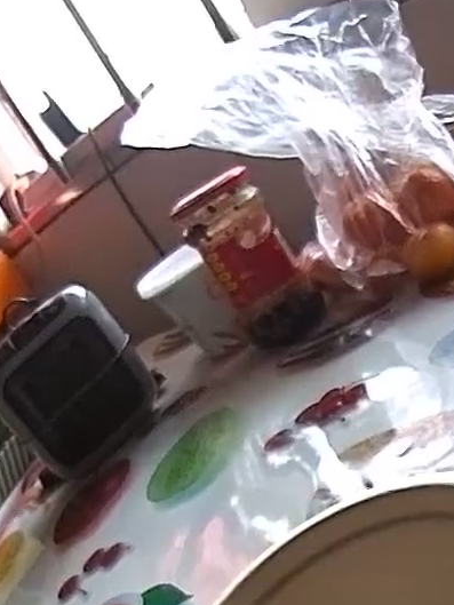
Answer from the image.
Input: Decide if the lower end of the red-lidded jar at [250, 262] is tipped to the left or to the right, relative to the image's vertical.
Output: Right
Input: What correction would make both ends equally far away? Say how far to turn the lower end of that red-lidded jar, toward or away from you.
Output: Turn it 11° toward me
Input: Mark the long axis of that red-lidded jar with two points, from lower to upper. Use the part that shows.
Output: [296, 342] and [205, 182]
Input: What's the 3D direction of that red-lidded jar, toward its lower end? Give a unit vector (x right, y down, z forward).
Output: (0.51, 0.83, 0.23)
